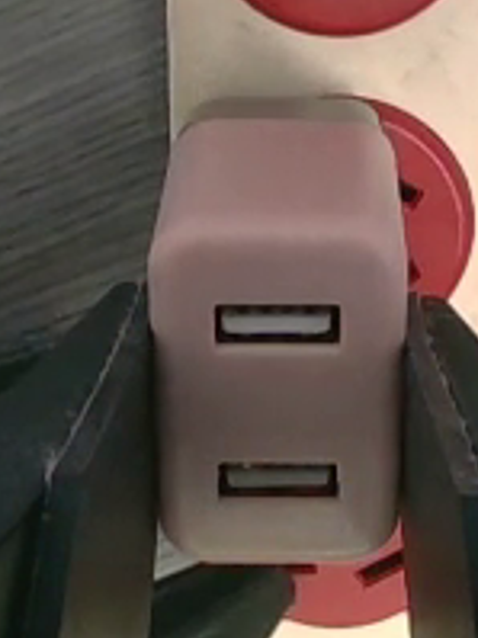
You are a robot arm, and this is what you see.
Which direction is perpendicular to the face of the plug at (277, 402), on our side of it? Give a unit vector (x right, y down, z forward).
[-0.08, 0.44, -0.90]
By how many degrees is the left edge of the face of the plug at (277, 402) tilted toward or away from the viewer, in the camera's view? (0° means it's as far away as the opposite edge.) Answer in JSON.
{"direction": "away", "degrees": 4}
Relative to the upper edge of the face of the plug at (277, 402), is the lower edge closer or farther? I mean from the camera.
Farther
